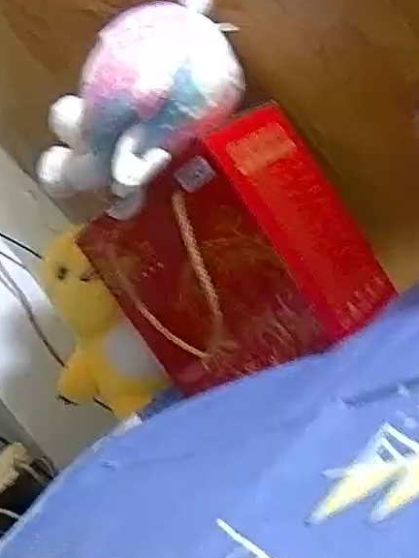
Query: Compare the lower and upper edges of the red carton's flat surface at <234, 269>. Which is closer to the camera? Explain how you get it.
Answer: Normal (right, down, forward): x=-0.58, y=0.43, z=-0.69
Result: Upper.
